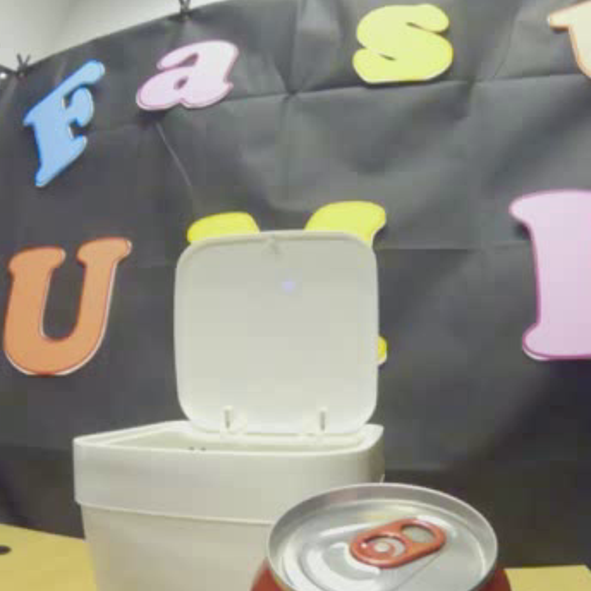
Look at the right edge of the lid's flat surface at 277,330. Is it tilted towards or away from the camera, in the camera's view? Towards the camera
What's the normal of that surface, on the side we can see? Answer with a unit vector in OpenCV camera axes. (-0.24, -0.09, -0.97)
